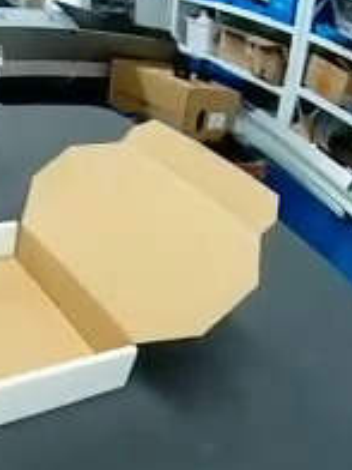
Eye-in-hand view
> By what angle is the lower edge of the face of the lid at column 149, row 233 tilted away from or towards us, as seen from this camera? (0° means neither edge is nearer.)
39 degrees towards us
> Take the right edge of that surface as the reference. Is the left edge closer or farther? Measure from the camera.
Farther
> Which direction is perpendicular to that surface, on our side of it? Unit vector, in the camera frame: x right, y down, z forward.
(-0.18, -0.61, -0.77)
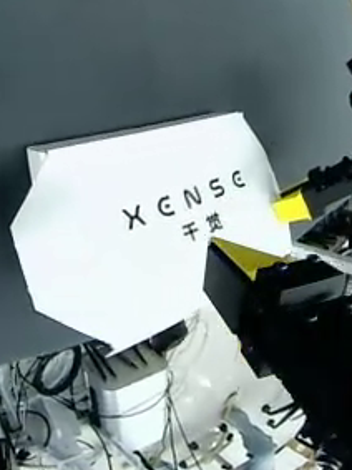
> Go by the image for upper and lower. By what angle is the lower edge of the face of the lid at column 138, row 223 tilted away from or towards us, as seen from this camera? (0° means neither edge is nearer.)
8 degrees towards us
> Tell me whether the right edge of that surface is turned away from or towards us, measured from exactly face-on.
Away from us
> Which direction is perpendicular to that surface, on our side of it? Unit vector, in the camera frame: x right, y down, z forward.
(0.54, -0.10, -0.83)
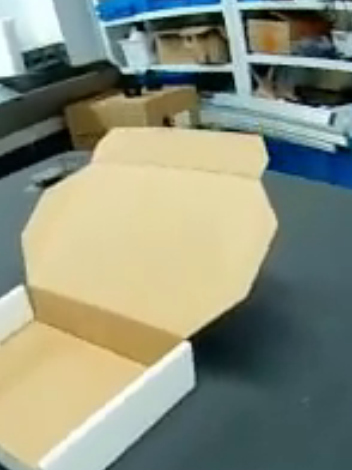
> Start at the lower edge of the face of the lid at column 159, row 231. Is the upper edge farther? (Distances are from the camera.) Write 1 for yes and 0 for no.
1
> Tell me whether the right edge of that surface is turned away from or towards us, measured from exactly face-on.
Towards us
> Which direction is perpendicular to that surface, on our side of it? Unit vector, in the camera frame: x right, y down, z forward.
(-0.46, -0.49, -0.74)
